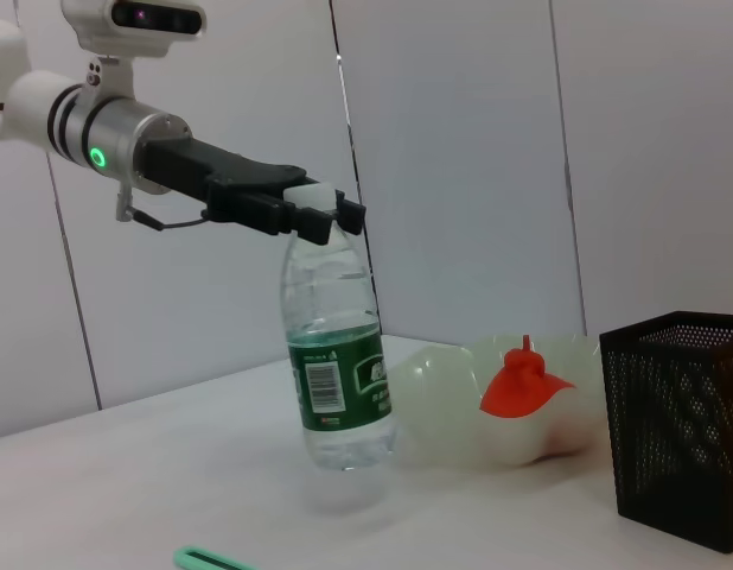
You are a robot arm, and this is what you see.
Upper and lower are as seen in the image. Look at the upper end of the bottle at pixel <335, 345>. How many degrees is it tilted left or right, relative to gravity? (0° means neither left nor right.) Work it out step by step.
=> Ends: upper <313, 226>; lower <358, 468>
Axis, lower to upper (right, down, forward): (-0.18, -0.98, -0.03)
Up: (-0.15, -0.98, -0.13)
Result: 1 degree left
